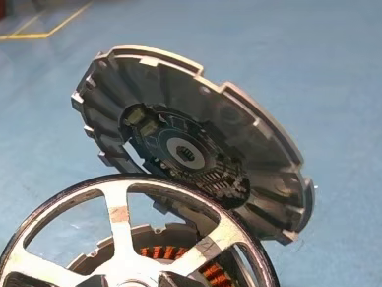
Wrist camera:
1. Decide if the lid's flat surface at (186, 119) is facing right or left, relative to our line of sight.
left
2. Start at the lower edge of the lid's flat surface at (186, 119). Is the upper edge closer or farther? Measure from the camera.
closer
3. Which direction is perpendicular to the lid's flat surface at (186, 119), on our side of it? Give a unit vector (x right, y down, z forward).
[-0.53, 0.68, -0.51]
